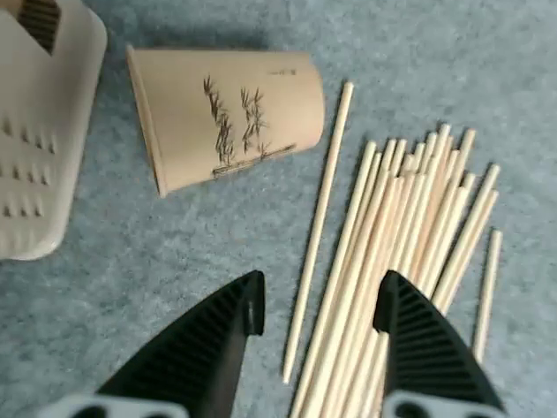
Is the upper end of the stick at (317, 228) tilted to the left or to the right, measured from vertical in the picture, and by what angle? 12° right.
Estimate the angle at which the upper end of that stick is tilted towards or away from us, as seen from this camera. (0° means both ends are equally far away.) 3° away.
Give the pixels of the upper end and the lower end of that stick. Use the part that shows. (348, 82) and (285, 379)
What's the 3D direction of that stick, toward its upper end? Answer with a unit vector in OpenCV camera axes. (0.22, -0.97, 0.07)
